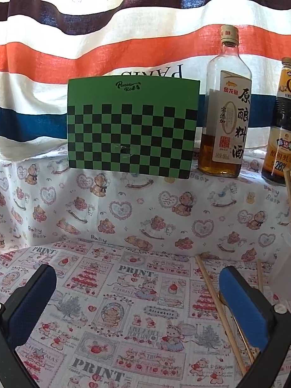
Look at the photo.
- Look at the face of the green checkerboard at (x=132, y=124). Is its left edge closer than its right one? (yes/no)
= no
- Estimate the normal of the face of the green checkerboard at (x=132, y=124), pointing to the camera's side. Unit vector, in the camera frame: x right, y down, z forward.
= [-0.13, 0.41, -0.90]
